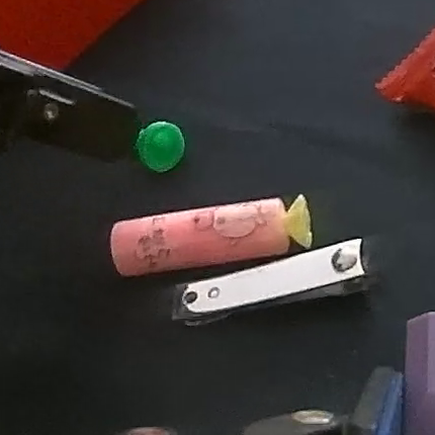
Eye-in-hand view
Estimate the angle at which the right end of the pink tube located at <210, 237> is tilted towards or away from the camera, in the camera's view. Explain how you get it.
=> Ends: right <310, 220>; left <111, 253>
Axis, left to right (right, down, forward): (0.97, -0.16, -0.20)
Result: 13 deg towards the camera
